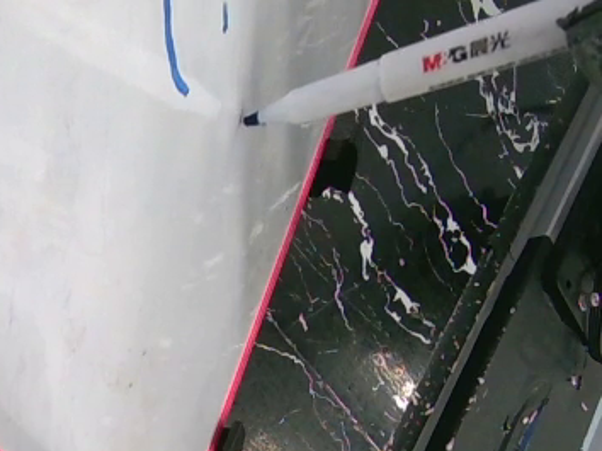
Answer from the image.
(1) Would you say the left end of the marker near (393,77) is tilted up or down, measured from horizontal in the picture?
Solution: Down.
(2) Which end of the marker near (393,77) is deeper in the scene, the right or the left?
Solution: Left.
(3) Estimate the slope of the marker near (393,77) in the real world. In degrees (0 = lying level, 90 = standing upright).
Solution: 79°.
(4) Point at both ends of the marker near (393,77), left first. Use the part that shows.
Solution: (243,122) and (585,18)
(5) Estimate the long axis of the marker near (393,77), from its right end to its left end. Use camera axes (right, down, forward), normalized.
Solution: (-0.84, 0.08, 0.54)
